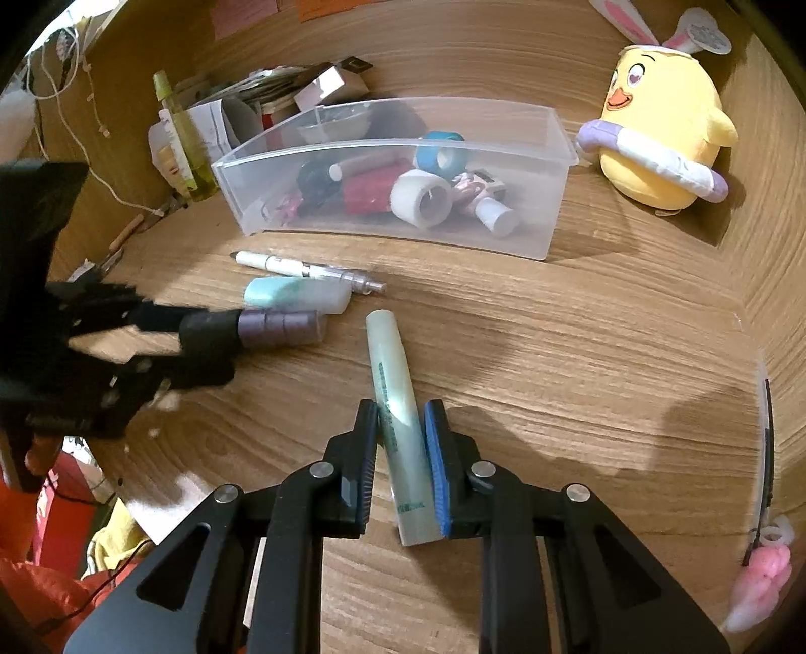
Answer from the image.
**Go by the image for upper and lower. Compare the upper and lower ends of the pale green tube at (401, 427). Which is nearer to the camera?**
the lower end

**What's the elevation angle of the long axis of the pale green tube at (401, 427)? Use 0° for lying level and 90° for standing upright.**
1 degree

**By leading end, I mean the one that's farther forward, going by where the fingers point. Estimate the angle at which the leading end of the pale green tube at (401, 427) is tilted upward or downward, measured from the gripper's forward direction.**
37 degrees upward

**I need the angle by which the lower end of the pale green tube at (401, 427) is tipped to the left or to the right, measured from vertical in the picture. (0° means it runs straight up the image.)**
11 degrees to the right

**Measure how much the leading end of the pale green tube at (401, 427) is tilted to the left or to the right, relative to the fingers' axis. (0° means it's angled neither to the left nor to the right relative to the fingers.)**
12 degrees to the left

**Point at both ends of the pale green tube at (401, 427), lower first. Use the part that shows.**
(424, 543) and (379, 310)

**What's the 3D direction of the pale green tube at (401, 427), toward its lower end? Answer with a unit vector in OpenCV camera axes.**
[0.18, 0.76, -0.63]

